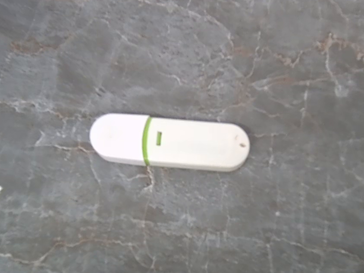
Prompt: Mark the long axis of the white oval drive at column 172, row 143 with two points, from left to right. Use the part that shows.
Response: column 89, row 135 and column 249, row 150

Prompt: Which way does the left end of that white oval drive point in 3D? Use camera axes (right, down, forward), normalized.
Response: [-0.99, -0.08, 0.08]

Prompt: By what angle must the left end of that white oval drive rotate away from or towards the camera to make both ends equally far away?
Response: Turn it 7° towards the camera

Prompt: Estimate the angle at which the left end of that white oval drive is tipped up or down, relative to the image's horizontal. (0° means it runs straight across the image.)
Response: 5° up

